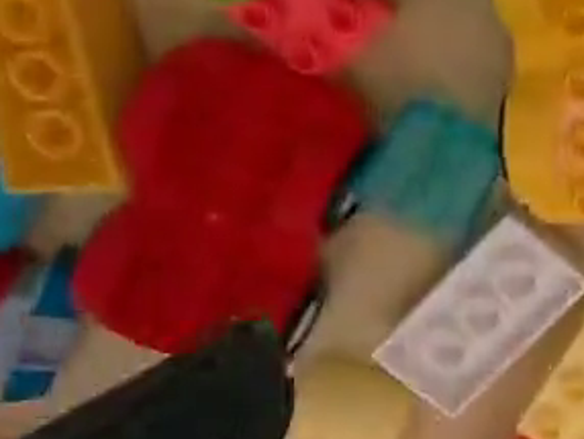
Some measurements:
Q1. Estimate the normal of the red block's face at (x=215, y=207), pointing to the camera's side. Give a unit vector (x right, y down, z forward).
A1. [-0.46, 0.35, -0.82]

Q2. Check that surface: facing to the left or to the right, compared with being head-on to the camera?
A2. left

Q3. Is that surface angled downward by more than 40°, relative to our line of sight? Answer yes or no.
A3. no

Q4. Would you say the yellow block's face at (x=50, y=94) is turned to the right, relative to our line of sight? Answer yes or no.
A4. no

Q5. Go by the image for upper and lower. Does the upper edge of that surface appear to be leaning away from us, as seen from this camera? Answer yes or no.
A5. no

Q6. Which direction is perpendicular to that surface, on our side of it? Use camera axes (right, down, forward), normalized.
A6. [-0.43, 0.38, -0.82]

